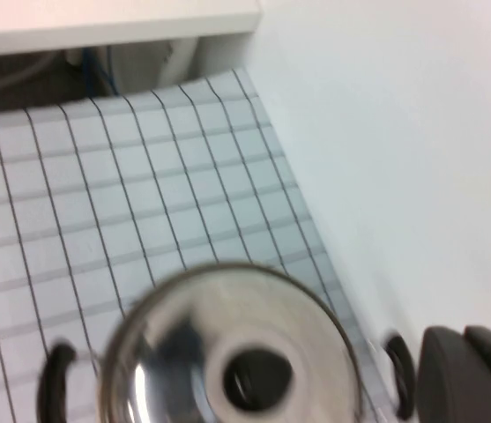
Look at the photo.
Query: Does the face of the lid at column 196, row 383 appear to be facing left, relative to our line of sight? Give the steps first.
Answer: Normal (right, down, forward): [0.24, -0.39, -0.89]
Result: No
